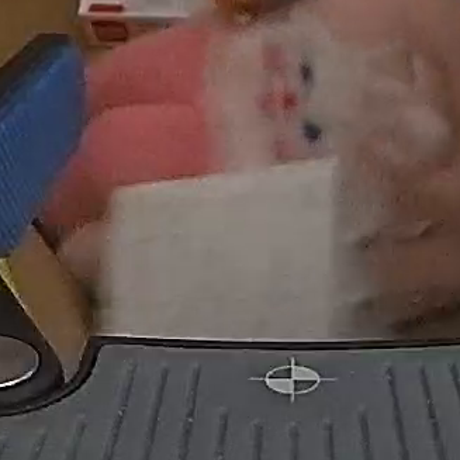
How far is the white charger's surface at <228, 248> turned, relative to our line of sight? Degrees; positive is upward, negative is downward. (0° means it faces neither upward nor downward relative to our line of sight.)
16
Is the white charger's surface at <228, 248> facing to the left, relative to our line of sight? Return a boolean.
True
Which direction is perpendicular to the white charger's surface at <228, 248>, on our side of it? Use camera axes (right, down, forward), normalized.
(-0.16, -0.29, -0.94)
